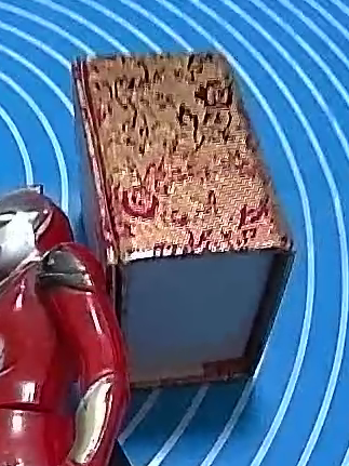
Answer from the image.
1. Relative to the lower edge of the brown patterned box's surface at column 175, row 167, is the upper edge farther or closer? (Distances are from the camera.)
Farther
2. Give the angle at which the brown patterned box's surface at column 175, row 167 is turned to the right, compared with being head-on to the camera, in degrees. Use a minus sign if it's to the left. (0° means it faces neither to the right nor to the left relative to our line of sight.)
7
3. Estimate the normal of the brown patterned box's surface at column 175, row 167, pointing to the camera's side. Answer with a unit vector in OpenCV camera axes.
x=0.09, y=-0.61, z=-0.79
